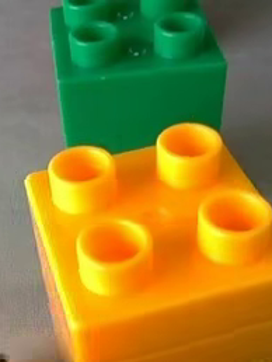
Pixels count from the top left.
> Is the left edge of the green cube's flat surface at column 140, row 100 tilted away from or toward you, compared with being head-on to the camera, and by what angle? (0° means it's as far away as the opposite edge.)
7 deg toward me
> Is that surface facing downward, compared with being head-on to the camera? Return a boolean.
true
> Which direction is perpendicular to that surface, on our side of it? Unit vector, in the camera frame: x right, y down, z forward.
(0.11, 0.52, -0.84)
